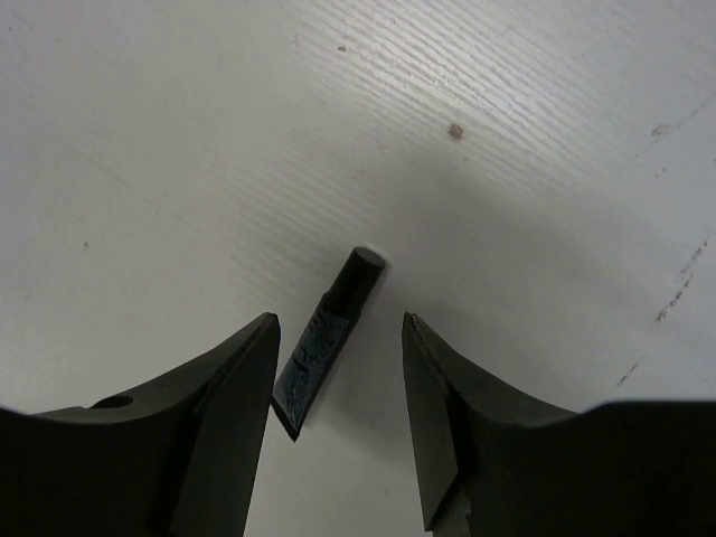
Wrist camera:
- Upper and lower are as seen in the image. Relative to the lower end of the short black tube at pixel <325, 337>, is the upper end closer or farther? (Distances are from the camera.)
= closer
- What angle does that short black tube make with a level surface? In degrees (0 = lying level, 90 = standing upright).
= 3°
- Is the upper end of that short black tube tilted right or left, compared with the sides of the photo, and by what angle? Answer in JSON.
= {"direction": "right", "degrees": 28}
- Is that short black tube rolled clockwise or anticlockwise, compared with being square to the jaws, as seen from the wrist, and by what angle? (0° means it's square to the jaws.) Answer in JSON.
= {"direction": "clockwise", "degrees": 30}
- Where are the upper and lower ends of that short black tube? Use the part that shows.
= <372, 250> and <275, 431>
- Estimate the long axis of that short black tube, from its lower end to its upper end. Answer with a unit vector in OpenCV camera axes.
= x=0.45, y=-0.85, z=-0.28
